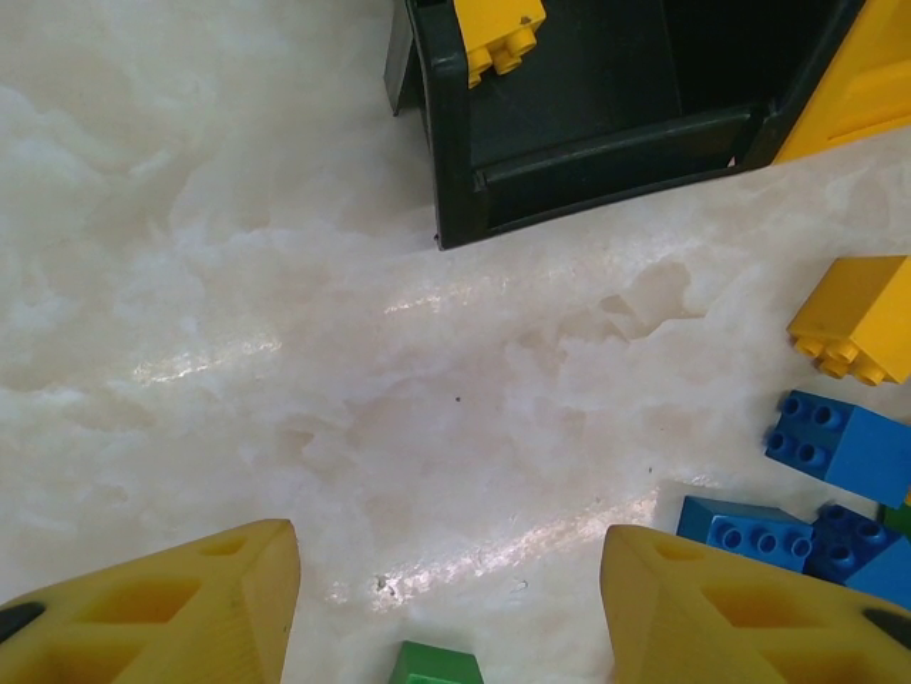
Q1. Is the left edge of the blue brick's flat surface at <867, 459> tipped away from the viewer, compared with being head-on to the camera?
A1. no

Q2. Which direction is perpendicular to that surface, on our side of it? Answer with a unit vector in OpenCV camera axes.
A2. x=0.16, y=0.09, z=-0.98

